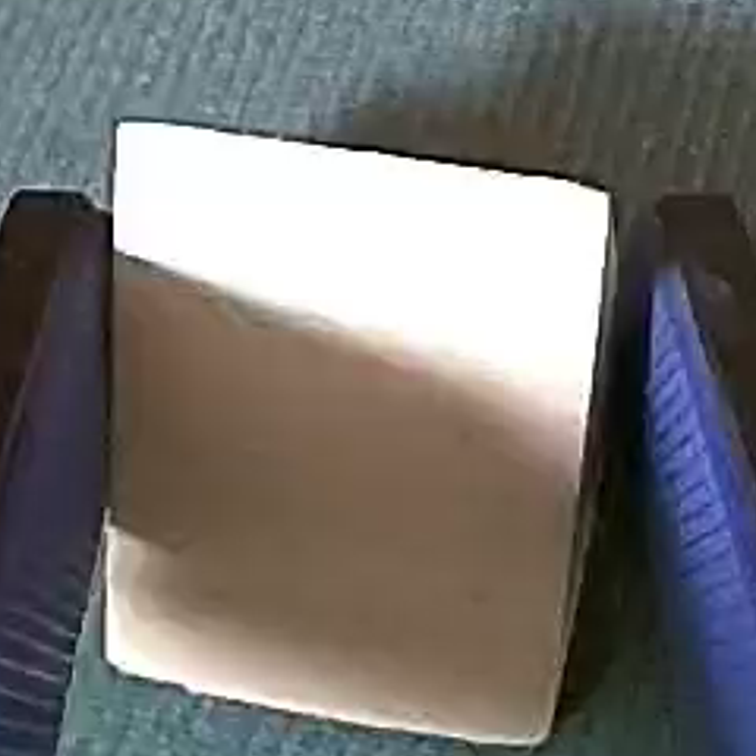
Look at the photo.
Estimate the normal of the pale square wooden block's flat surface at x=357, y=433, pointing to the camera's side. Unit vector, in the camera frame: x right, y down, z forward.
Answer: [-0.24, 0.41, -0.88]
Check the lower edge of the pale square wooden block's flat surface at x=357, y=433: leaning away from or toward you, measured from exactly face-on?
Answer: Away.
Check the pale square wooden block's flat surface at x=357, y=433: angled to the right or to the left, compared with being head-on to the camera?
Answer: Left.
